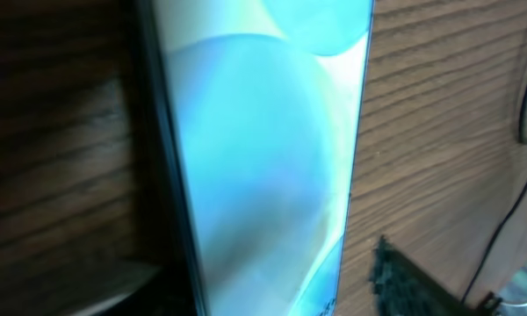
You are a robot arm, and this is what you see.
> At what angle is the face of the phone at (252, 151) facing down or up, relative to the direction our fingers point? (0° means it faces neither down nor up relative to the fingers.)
Up by 1 degree
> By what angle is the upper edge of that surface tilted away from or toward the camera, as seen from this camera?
Toward by 22 degrees
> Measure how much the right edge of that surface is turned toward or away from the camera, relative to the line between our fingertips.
Away by 35 degrees
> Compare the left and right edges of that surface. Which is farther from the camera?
Right
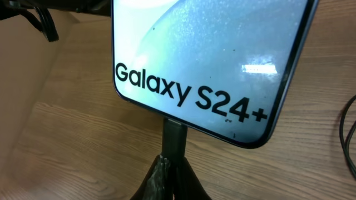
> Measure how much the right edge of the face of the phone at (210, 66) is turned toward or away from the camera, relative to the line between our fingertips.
Toward by 29 degrees
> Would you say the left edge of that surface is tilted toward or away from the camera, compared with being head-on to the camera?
Away
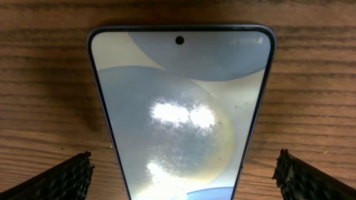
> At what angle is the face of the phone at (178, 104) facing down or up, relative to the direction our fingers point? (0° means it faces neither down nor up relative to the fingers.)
Down by 6 degrees
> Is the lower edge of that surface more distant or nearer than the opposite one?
More distant
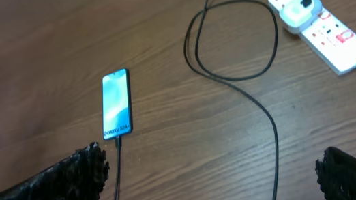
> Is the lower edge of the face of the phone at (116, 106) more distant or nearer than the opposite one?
Nearer
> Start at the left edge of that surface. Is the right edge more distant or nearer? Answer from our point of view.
Nearer
